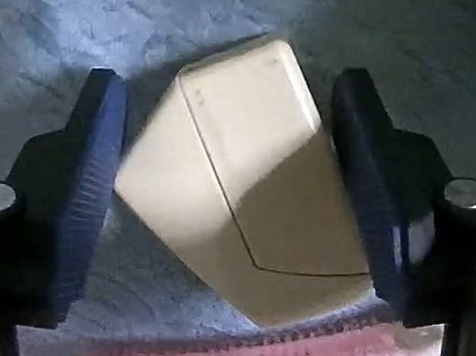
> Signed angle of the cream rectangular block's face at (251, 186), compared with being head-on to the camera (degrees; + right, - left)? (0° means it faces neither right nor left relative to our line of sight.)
5
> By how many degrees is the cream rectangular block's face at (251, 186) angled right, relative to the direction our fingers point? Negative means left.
1
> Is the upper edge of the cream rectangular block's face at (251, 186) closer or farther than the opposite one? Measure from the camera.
Closer
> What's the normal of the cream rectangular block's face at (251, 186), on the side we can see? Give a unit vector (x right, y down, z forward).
x=0.05, y=0.31, z=-0.95
